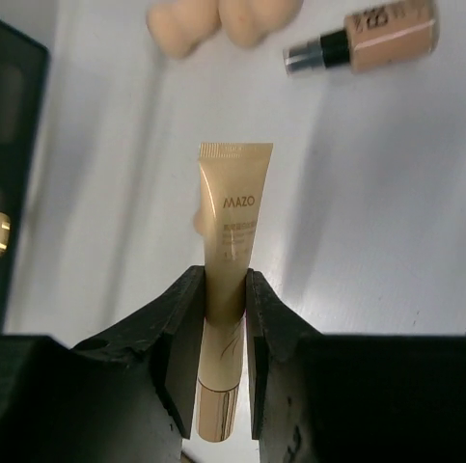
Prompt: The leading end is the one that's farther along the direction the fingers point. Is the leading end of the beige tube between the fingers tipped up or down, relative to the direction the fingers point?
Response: up

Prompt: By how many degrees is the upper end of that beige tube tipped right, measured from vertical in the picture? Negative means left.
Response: 4

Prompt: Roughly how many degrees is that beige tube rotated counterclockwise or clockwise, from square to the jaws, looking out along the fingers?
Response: clockwise by 5°

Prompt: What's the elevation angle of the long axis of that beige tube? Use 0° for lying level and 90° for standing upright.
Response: 13°

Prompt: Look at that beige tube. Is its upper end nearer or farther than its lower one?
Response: nearer

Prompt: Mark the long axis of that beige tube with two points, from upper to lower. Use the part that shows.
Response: <234, 141> and <214, 441>

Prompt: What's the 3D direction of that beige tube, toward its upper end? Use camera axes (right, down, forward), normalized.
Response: [0.07, -0.95, -0.29]

